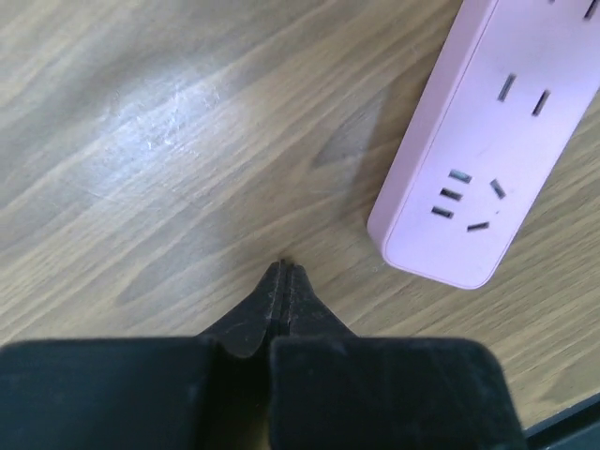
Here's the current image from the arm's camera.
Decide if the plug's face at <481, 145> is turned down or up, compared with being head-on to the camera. Down.
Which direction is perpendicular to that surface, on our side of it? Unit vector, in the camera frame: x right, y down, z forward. x=0.04, y=0.31, z=-0.95
